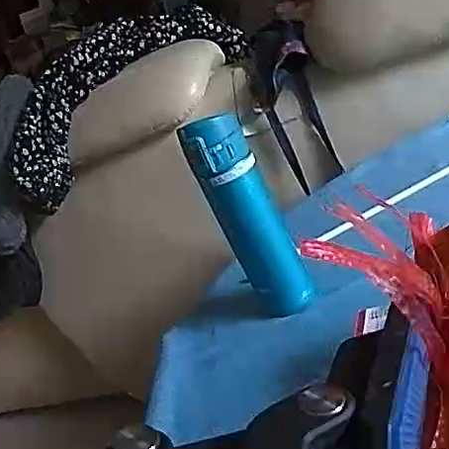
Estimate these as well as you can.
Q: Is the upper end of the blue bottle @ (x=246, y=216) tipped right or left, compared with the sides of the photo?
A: Left.
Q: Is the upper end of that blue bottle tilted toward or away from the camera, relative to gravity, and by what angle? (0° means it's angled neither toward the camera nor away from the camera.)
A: 1 degree toward the camera.
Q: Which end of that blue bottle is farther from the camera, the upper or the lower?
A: The lower end.
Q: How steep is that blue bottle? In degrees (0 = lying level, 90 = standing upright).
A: 89 degrees.
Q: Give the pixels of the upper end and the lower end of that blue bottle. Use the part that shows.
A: (x=201, y=117) and (x=296, y=312)
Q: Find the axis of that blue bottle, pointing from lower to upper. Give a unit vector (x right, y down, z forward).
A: (-0.42, -0.82, -0.40)
